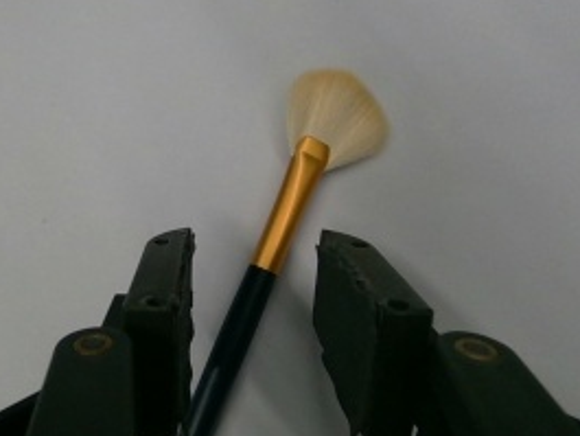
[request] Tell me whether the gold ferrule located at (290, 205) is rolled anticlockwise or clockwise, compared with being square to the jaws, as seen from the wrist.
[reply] Clockwise.
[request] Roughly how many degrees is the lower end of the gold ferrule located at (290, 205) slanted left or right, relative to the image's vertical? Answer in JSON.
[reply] {"direction": "left", "degrees": 22}
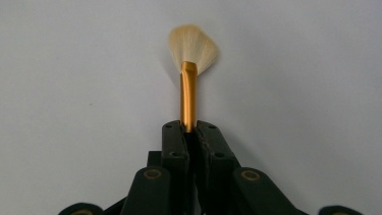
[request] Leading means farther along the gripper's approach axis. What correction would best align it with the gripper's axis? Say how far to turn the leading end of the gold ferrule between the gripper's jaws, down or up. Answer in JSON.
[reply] {"turn": "down", "degrees": 68}
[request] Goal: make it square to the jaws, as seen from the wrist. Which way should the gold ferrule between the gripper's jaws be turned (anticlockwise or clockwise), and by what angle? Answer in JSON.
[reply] {"turn": "anticlockwise", "degrees": 2}
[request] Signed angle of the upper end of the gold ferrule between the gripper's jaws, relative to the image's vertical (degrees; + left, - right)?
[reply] -2
